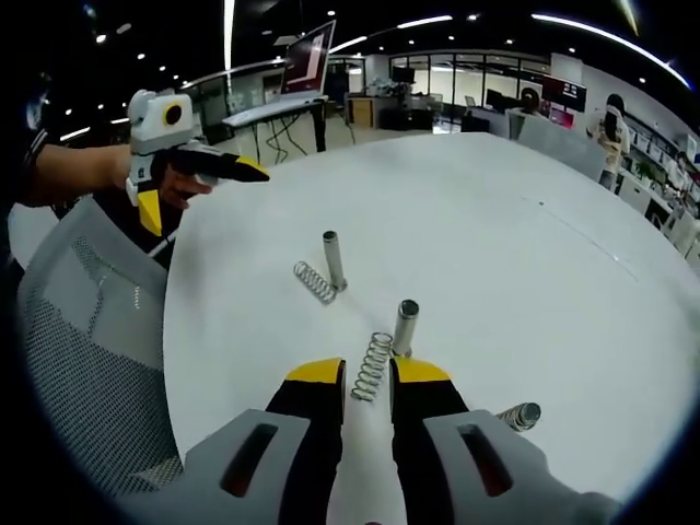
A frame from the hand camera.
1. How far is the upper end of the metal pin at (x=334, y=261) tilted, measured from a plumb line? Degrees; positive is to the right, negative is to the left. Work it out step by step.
Ends: upper (x=328, y=231); lower (x=340, y=291)
Axis, lower to upper (right, down, forward): (-0.09, -0.74, -0.67)
Up: (-0.08, -0.75, -0.65)
Result: -1
